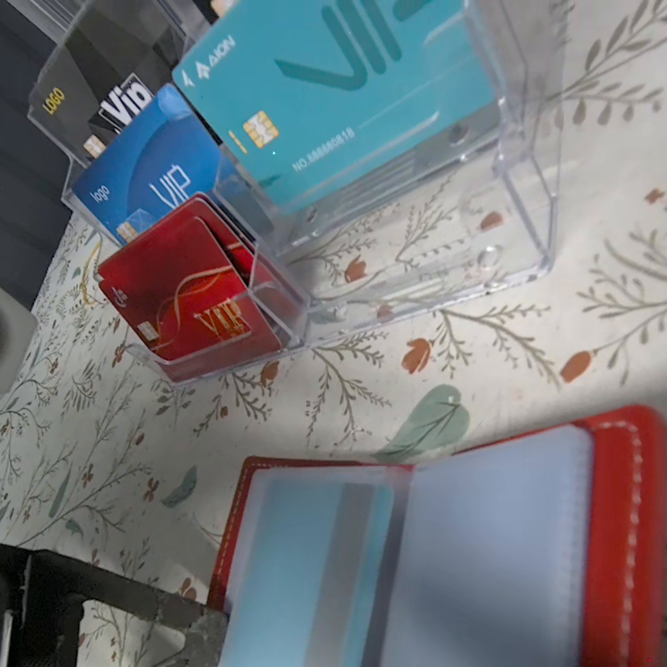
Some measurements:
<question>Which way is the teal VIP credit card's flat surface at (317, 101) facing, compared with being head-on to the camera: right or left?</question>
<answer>Left.</answer>
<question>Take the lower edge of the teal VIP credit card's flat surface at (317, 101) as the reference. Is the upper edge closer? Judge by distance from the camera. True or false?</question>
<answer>True.</answer>
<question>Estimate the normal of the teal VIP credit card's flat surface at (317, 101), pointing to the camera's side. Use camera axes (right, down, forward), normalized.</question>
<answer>[-0.39, 0.68, -0.62]</answer>
